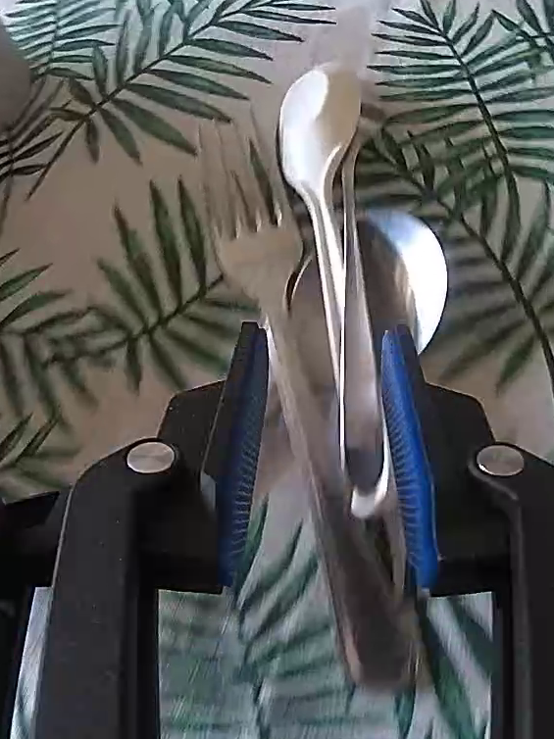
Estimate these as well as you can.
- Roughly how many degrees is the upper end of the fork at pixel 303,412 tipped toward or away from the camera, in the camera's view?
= Away by 20 deg
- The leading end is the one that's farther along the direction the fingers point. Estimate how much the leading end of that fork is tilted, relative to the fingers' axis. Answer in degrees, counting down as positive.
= -39
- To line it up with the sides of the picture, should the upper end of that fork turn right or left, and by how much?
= Turn it right by 16 deg
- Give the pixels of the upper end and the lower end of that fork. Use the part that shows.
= 226,124 and 392,690
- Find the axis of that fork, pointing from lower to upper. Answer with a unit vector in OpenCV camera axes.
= x=-0.24, y=-0.91, z=0.34
